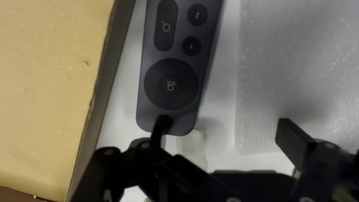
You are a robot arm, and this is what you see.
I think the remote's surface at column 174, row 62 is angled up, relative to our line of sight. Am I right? No
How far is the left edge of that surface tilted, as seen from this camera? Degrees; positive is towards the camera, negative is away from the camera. 0
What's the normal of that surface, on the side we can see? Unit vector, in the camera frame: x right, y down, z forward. x=0.02, y=0.39, z=-0.92
